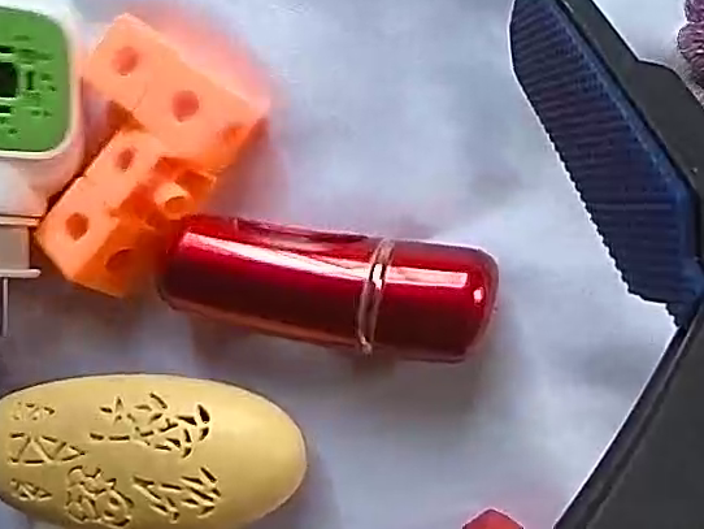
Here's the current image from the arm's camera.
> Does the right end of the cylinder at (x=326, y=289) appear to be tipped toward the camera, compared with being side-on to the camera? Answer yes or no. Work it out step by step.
Ends: right (x=493, y=312); left (x=162, y=252)
Axis, left to right (right, down, forward): x=0.95, y=0.19, z=-0.24
Result: yes
